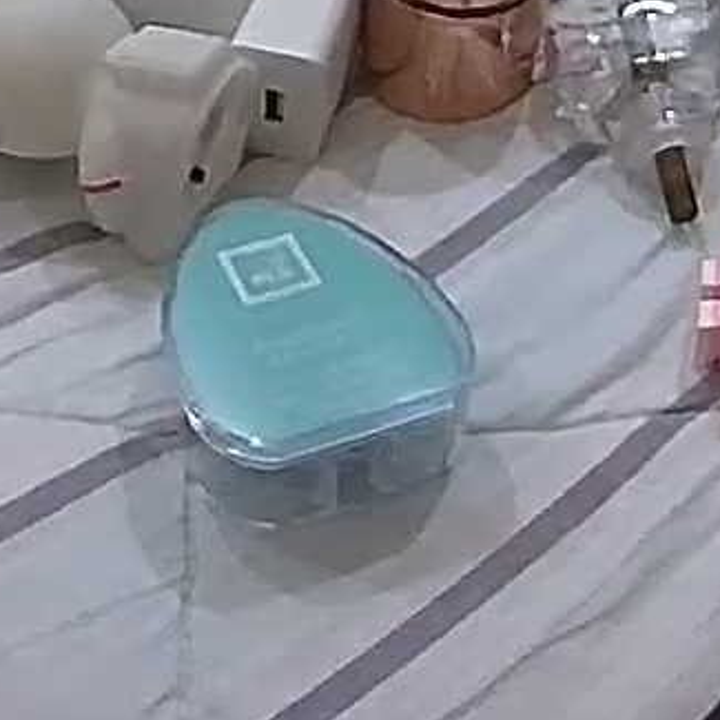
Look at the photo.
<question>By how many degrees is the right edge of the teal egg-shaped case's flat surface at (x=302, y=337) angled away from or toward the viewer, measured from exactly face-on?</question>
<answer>0°</answer>
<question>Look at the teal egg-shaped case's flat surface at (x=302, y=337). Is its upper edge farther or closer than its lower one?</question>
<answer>Farther</answer>
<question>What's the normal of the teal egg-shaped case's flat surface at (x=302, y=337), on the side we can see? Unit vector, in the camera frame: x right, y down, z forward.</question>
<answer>[0.02, -0.63, -0.78]</answer>
